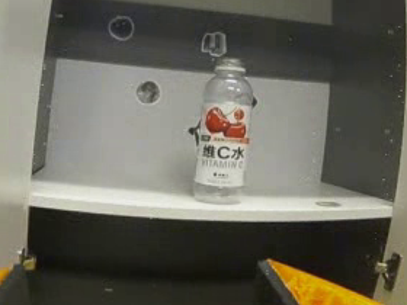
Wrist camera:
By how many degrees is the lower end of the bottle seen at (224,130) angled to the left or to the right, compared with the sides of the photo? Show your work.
Ends: lower (215,202); upper (231,58)
Result: left by 6 degrees
